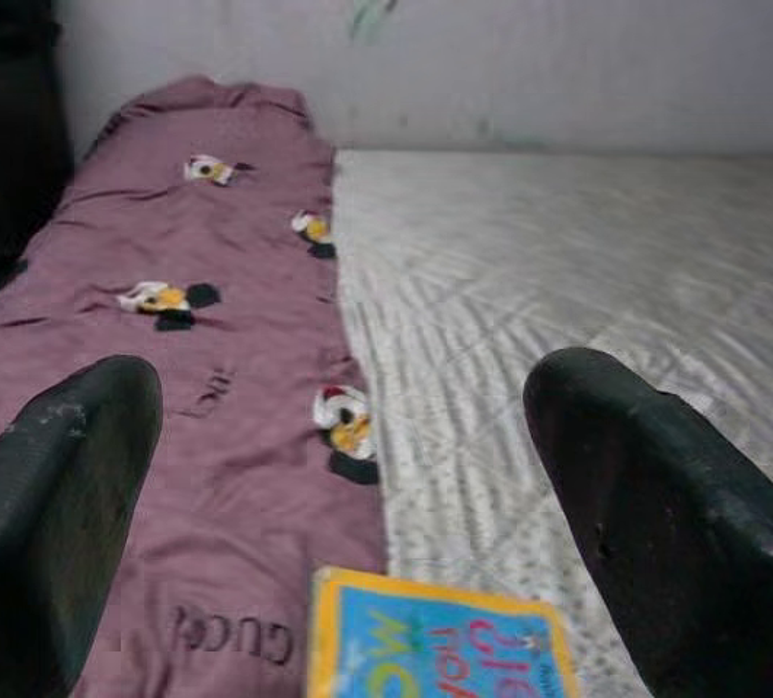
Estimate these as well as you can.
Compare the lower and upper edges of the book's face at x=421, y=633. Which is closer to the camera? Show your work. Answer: Normal (right, down, forward): x=0.26, y=-0.76, z=-0.60
Result: The lower edge.
